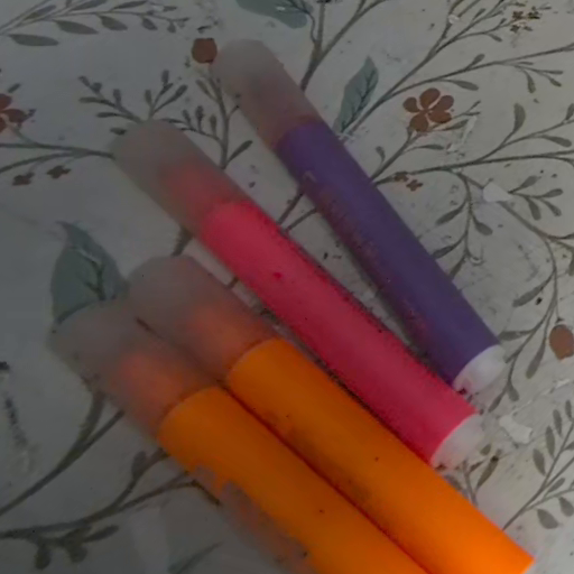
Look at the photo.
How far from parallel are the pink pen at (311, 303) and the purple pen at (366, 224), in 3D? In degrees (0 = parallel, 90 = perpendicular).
8°
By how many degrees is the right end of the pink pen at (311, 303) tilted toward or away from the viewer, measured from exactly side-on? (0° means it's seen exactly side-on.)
toward by 25°
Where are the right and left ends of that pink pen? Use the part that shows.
(470, 454) and (129, 130)
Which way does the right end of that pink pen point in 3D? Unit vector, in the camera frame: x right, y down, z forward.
x=0.60, y=0.67, z=-0.43
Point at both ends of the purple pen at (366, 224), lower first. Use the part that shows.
(490, 387) and (230, 43)
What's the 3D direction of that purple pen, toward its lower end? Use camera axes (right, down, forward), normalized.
x=0.49, y=0.75, z=-0.44
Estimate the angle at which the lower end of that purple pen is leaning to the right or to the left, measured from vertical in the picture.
right by 37°
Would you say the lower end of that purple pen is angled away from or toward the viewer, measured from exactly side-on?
toward
